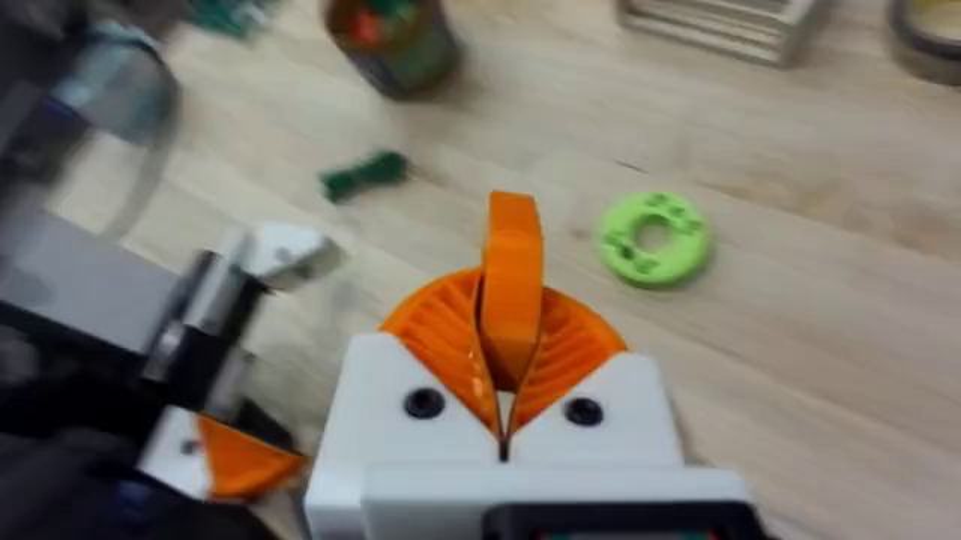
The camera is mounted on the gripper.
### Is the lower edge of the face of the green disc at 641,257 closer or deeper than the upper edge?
Closer

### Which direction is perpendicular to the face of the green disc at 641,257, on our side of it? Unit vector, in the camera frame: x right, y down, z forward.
[-0.34, -0.44, -0.83]

